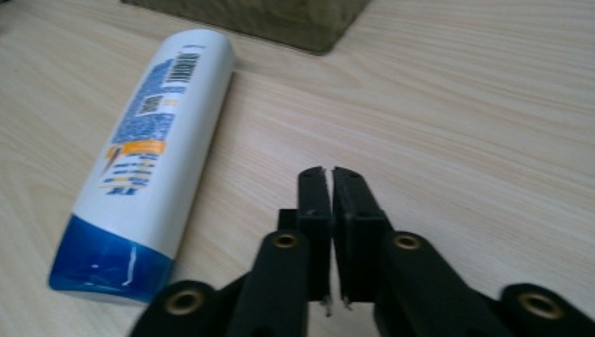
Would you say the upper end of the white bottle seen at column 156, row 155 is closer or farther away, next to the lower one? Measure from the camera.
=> farther away
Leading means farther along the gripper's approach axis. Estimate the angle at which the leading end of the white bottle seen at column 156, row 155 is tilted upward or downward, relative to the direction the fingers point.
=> 43 degrees upward
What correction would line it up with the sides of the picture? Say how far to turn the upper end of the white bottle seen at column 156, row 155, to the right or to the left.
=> turn it 22 degrees to the left
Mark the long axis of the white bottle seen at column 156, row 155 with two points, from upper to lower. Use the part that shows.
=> column 209, row 27 and column 99, row 297
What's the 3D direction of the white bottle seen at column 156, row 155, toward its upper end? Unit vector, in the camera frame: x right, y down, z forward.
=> [0.11, -0.86, 0.50]
